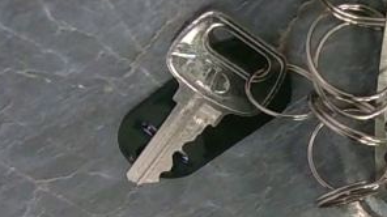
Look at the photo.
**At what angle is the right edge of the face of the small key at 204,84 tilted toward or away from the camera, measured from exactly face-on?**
Toward by 12°

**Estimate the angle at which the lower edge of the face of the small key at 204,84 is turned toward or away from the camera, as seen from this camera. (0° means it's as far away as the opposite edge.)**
Away by 26°

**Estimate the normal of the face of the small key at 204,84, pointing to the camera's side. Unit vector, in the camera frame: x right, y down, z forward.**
[-0.20, 0.47, -0.86]

